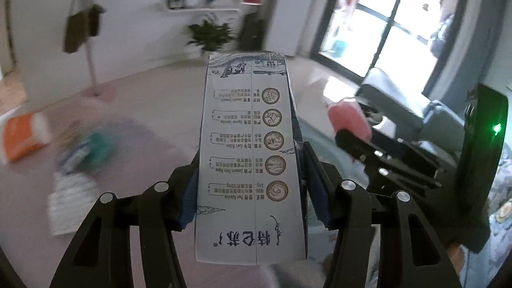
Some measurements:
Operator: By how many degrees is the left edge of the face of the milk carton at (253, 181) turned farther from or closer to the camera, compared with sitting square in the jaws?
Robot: Closer by 1 deg
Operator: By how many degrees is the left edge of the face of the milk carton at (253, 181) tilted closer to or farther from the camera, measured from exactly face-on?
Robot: Closer by 1 deg
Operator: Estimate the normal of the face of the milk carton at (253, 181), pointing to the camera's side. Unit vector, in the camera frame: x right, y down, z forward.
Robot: (0.03, -0.32, -0.95)
